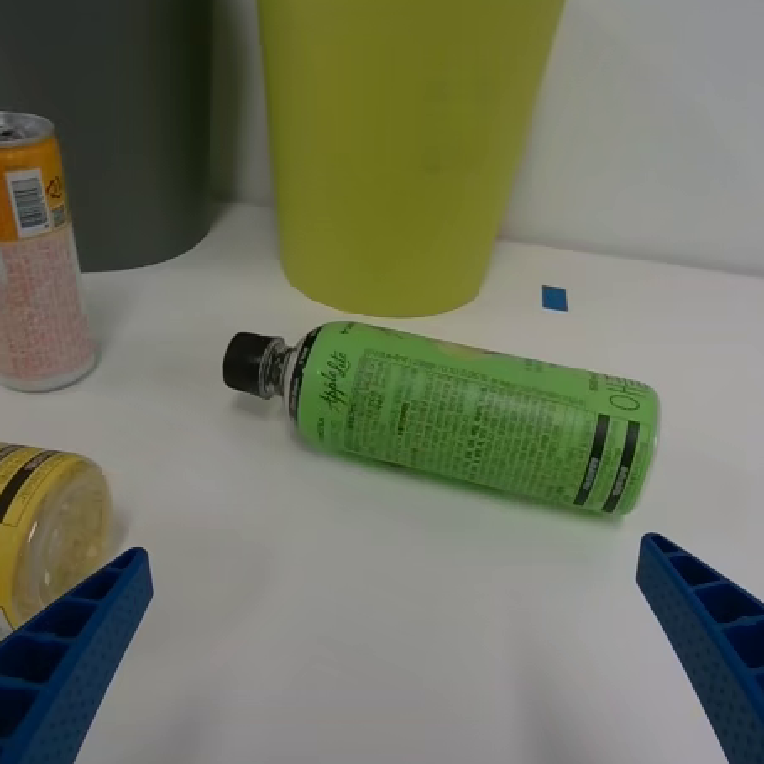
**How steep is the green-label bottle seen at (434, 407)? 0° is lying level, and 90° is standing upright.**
0 degrees.

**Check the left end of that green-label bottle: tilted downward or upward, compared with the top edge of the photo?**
Upward.

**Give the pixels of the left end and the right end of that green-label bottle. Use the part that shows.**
(226, 351) and (650, 464)

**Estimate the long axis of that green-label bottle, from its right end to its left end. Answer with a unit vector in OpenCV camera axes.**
x=-0.95, y=-0.25, z=0.19

